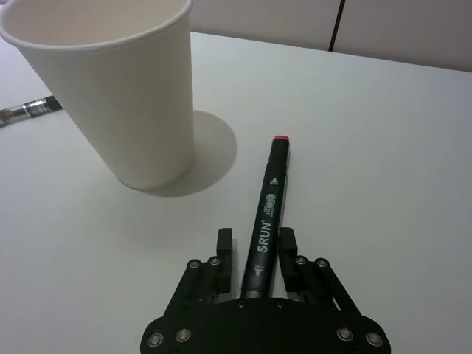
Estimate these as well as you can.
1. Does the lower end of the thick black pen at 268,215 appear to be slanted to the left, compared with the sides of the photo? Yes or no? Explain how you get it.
Ends: lower 255,300; upper 281,135
Result: yes
